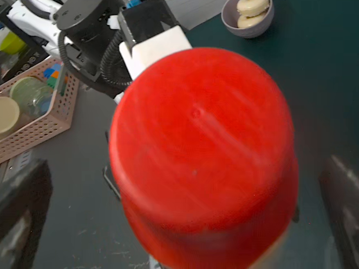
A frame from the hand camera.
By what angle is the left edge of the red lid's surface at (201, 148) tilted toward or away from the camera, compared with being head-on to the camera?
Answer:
6° away from the camera.
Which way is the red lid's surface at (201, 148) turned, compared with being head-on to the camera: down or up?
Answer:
Up.
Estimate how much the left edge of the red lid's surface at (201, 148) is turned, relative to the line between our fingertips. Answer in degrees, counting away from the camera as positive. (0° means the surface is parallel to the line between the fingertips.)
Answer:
9
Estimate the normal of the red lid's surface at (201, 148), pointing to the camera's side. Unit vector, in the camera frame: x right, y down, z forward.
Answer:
(-0.16, -0.43, -0.89)
